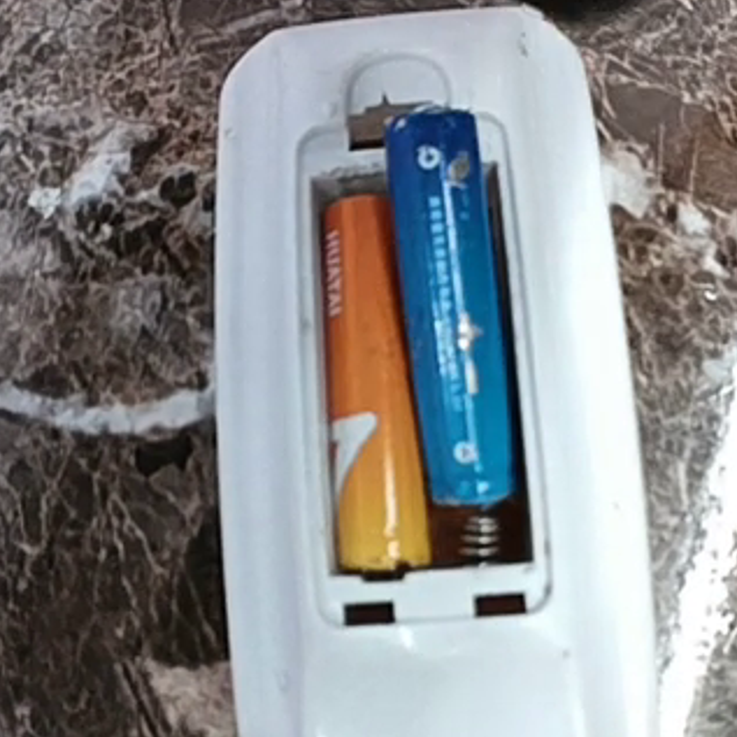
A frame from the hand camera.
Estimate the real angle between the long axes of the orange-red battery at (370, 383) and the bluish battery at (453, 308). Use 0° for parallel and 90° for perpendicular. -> 7°
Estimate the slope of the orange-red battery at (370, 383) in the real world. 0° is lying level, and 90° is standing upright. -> 1°
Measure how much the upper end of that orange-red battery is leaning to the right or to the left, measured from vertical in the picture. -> to the left by 5°
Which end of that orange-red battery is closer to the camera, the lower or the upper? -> the lower end
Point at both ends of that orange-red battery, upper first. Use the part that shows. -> (356, 194) and (387, 572)
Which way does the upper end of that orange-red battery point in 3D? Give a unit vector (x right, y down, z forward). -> x=-0.08, y=-0.97, z=0.24
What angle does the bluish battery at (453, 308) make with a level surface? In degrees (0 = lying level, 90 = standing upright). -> 8°
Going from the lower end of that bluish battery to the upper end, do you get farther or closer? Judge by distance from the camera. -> farther
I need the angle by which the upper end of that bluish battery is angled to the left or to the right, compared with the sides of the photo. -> to the left by 7°
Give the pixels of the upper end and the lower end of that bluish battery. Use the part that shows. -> (428, 107) and (478, 509)
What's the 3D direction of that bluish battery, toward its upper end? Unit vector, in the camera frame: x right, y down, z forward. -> x=-0.11, y=-0.99, z=0.13
